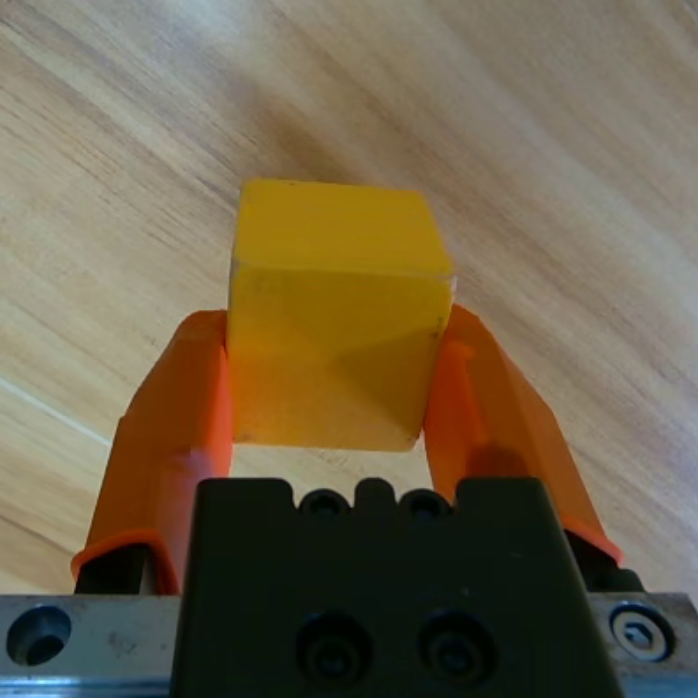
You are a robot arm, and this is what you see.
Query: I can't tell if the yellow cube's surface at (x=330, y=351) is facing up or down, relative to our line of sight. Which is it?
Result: Down
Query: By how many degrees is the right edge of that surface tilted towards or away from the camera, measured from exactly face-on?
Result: 2° away
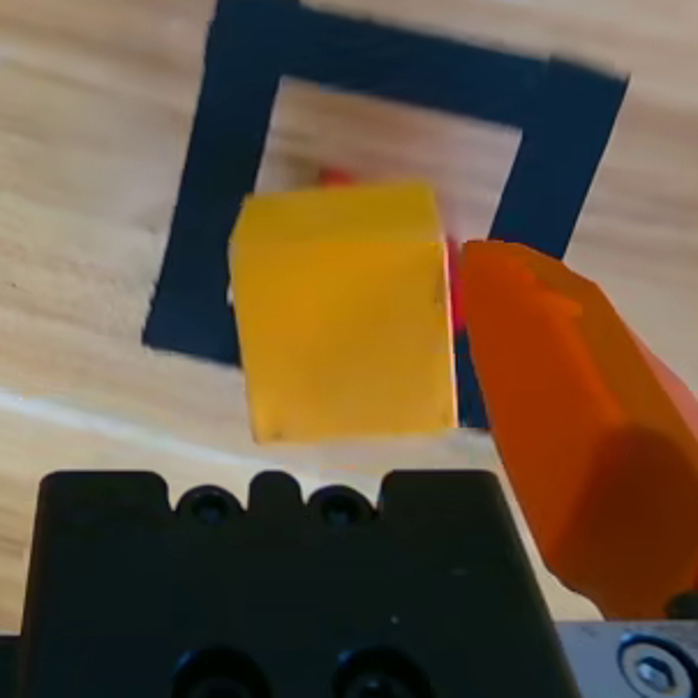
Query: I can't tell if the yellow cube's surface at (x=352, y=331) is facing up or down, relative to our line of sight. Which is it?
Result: Down
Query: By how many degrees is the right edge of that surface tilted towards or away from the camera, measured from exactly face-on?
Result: 1° towards
